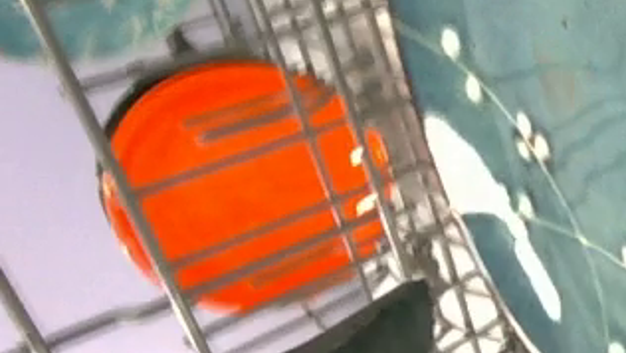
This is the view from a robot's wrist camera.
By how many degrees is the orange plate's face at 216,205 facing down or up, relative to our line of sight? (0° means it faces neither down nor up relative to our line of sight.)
21 degrees down.
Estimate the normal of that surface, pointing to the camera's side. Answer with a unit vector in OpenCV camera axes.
[0.09, 0.33, -0.94]
